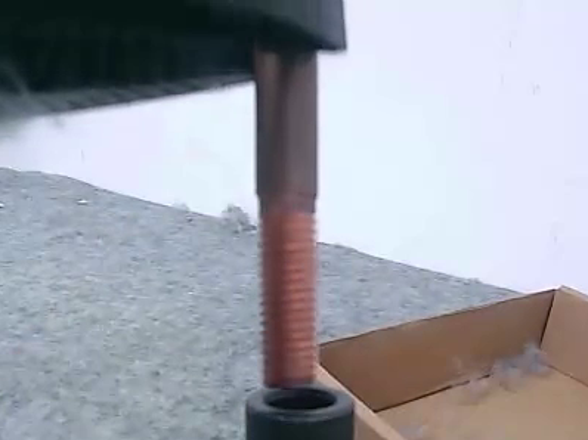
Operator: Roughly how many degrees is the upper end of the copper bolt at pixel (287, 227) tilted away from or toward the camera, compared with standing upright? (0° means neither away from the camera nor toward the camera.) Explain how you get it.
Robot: Ends: upper (286, 50); lower (288, 387)
Axis, lower to upper (right, down, forward): [0.00, -1.00, -0.08]
Up: [0.04, -0.96, -0.27]
Result: 11° away.
